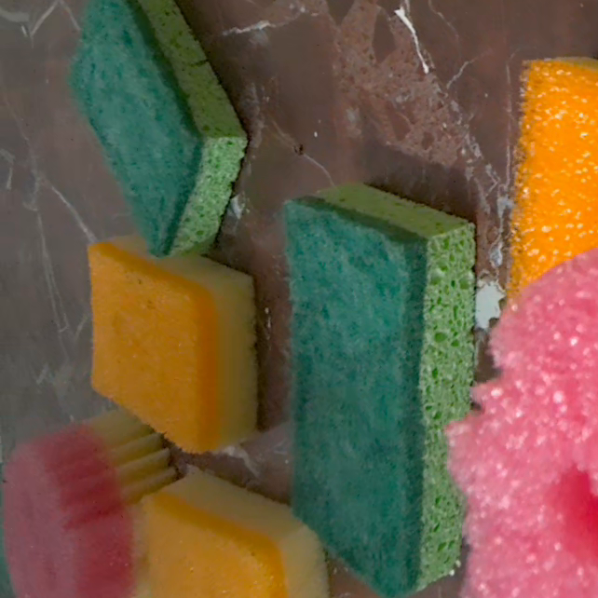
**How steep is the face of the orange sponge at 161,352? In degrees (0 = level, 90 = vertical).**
1 degree

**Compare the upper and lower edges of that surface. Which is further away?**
the lower edge

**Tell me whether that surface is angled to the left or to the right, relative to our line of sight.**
to the left

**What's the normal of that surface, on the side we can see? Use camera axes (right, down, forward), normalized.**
x=-0.90, y=0.24, z=-0.37

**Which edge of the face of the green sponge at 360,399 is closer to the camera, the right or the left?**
the right edge

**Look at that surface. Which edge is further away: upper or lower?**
the lower edge

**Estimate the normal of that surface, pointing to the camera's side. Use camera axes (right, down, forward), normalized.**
x=-0.91, y=0.22, z=-0.36

